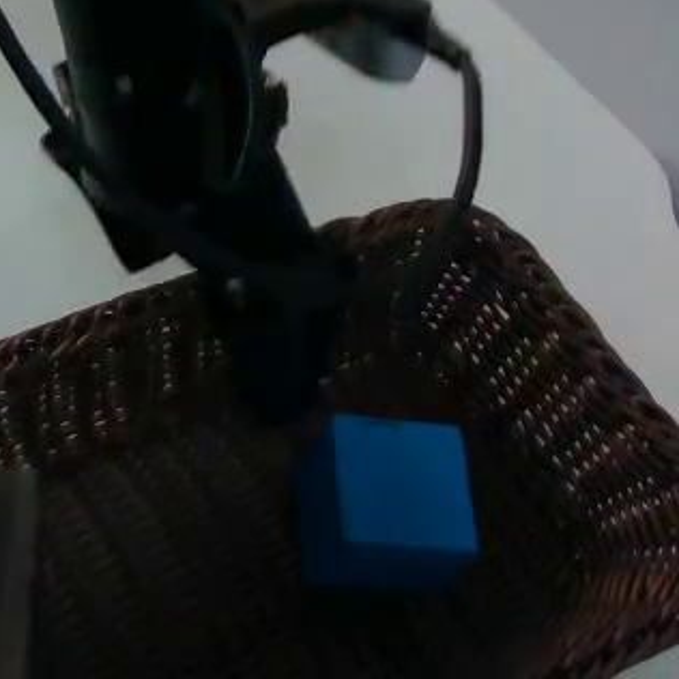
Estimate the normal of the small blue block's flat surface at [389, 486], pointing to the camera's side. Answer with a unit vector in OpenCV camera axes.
(0.32, -0.47, -0.82)

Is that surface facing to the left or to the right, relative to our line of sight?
to the right

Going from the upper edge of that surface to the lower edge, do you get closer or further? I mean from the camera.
closer

